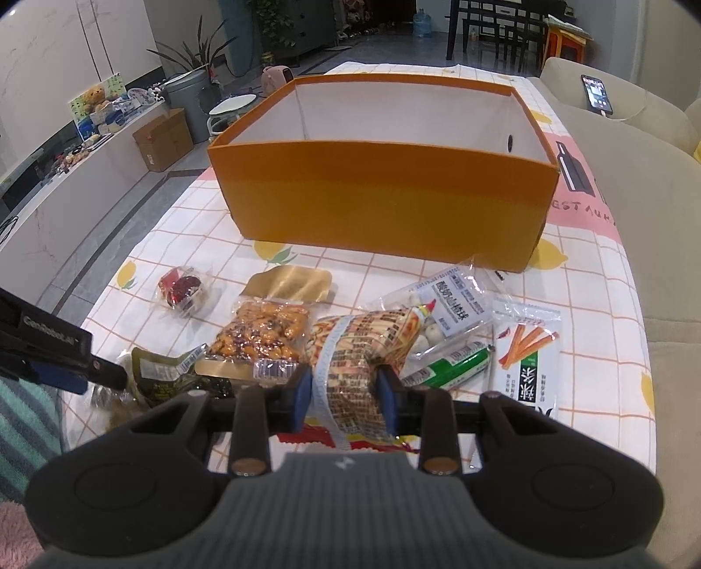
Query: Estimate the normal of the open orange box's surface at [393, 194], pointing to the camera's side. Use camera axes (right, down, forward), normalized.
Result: [-0.25, 0.76, -0.59]
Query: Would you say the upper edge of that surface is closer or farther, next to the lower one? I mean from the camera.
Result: Closer
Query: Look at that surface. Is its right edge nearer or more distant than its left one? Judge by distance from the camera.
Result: Nearer
